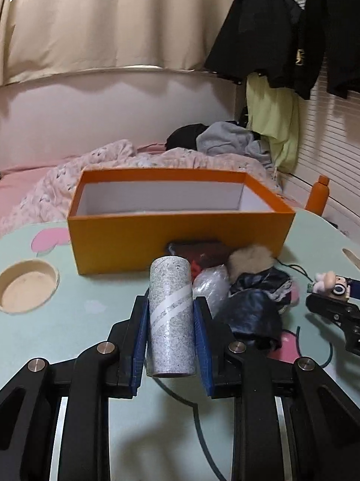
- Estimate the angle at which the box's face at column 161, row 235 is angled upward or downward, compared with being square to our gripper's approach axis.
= 24 degrees downward
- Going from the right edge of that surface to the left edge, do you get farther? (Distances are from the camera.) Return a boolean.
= False
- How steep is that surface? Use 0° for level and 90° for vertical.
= 87 degrees
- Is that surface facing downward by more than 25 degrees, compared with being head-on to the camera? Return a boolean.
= True
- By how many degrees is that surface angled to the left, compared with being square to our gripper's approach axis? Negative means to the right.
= -12
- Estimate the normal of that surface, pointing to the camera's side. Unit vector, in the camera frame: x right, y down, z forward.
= [0.24, 0.61, -0.76]
